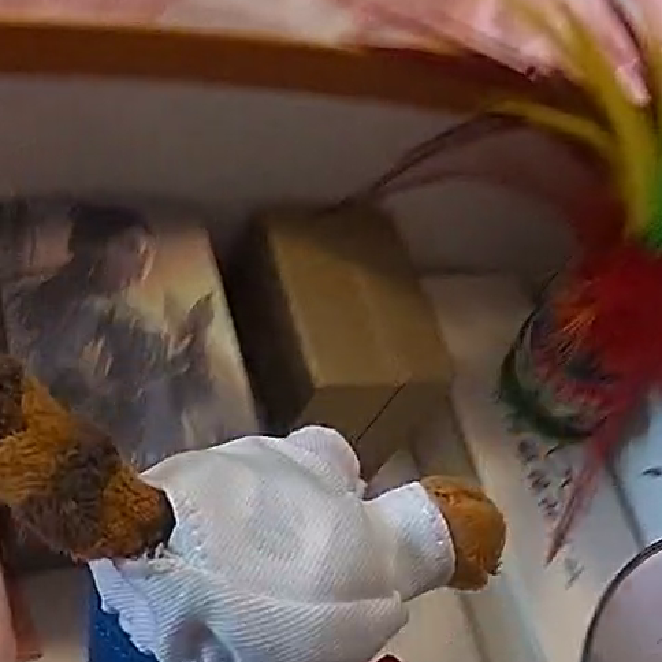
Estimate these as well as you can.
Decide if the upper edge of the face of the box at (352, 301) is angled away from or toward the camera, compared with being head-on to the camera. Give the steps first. Normal (right, down, forward): (0.37, -0.54, -0.76)
Result: away from the camera
